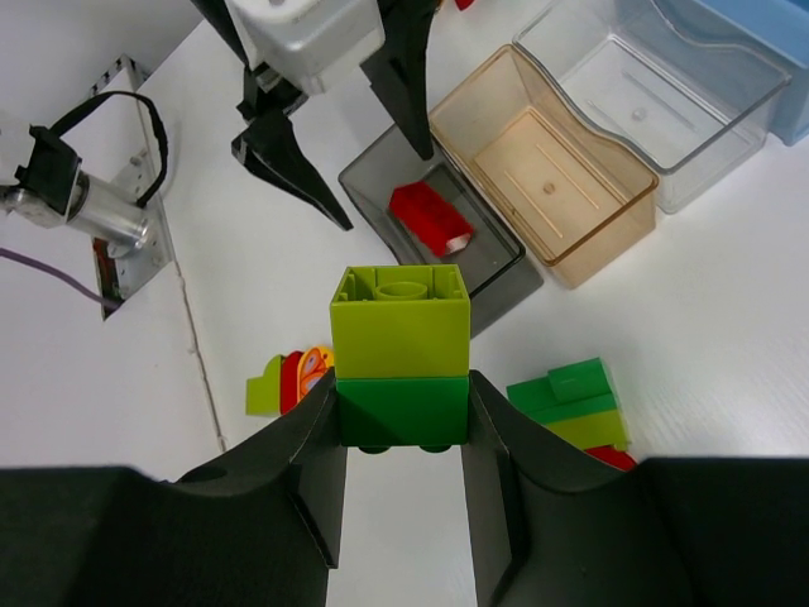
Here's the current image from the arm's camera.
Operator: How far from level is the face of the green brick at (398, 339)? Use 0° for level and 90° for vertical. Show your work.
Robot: Normal (right, down, forward): x=-0.02, y=0.31, z=-0.95
Up: x=-0.47, y=-0.27, z=-0.84
Result: 44°
